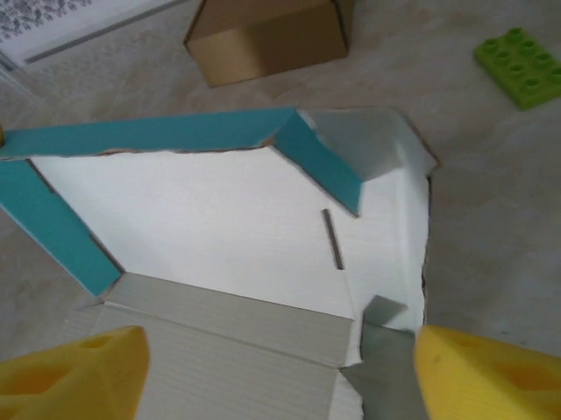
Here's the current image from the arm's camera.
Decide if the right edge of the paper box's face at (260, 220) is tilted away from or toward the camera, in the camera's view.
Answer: Toward
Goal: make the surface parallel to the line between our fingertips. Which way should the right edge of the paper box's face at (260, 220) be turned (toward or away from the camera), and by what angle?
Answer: Turn it 22° away from the camera
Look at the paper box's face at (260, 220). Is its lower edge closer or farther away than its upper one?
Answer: Farther away
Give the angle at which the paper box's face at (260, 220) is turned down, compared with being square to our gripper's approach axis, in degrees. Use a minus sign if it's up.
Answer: 21
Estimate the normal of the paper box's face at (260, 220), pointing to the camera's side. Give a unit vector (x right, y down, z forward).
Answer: (-0.37, 0.67, -0.64)
